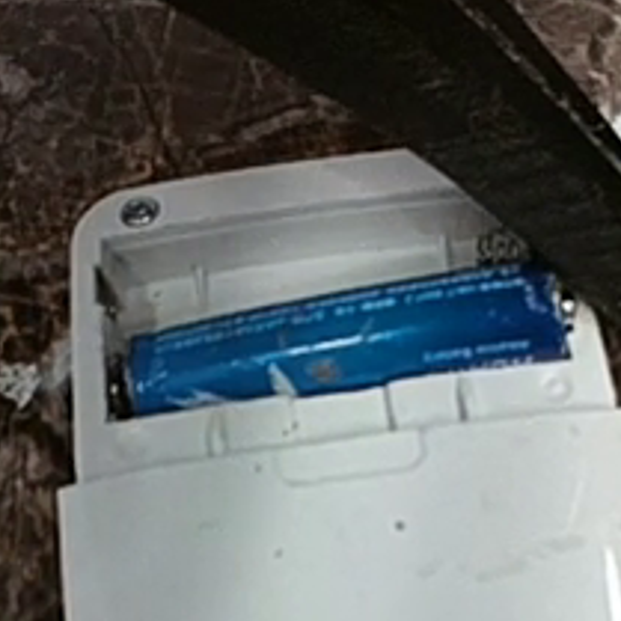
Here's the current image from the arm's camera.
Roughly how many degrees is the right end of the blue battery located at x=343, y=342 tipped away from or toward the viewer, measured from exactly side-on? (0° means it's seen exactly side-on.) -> Toward by 2 degrees.
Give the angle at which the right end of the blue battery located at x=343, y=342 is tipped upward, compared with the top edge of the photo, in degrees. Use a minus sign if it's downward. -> 10
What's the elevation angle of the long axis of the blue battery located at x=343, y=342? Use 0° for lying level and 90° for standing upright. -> 3 degrees.
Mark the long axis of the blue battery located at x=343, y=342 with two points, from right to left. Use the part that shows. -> x=564, y=309 and x=124, y=385
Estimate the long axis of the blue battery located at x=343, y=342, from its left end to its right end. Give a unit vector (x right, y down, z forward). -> (0.98, -0.17, -0.07)
